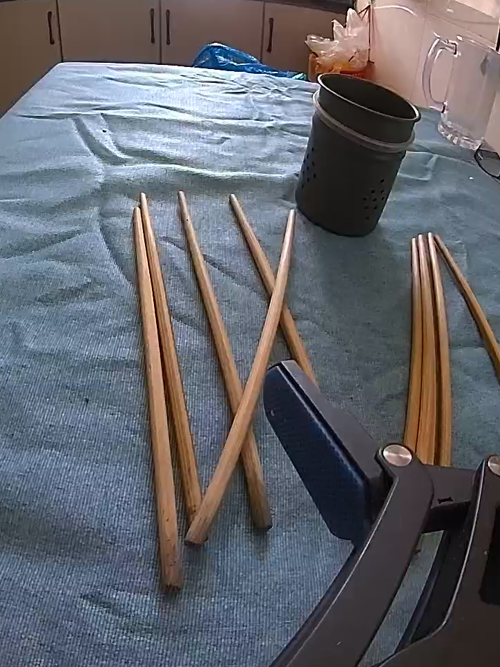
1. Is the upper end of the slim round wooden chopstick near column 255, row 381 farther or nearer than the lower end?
farther
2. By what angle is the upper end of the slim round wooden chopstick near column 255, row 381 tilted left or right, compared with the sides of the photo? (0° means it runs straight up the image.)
17 degrees right
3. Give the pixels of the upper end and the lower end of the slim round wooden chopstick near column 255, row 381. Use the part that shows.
column 295, row 209 and column 192, row 544
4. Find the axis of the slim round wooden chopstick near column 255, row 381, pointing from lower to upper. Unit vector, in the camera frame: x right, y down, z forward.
(0.21, -0.68, 0.70)
